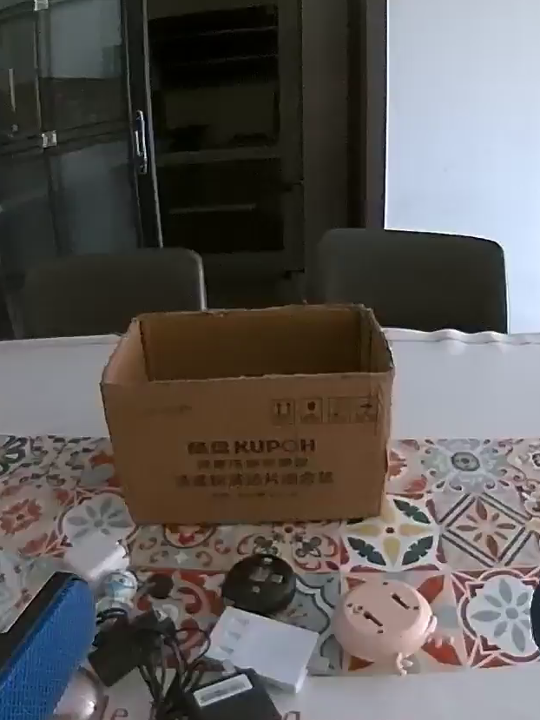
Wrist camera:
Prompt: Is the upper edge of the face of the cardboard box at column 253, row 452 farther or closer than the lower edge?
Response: closer

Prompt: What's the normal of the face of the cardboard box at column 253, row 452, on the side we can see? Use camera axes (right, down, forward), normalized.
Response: x=-0.03, y=0.48, z=-0.88

